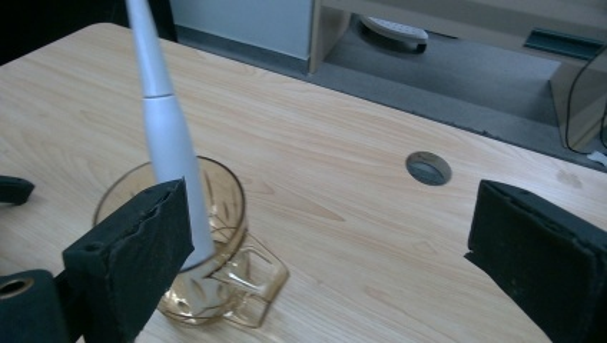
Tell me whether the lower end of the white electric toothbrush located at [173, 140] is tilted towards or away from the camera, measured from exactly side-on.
Away from the camera.
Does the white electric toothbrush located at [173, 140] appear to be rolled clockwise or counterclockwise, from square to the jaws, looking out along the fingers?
Counterclockwise.
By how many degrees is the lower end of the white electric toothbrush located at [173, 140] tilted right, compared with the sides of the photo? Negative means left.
18
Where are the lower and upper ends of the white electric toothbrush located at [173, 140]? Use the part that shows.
[212, 259] and [127, 0]
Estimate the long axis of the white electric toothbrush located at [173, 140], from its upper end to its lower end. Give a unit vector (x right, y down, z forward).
[0.15, 0.91, 0.37]
